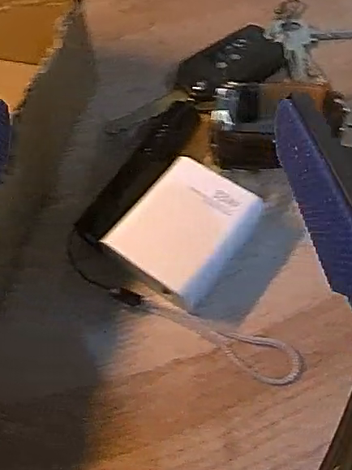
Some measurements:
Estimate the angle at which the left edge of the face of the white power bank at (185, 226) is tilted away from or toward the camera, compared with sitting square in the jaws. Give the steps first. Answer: Normal (right, down, forward): x=-0.08, y=-0.39, z=-0.92
Line between the fingertips: x=1.00, y=-0.02, z=0.07
Result: Away by 8 degrees
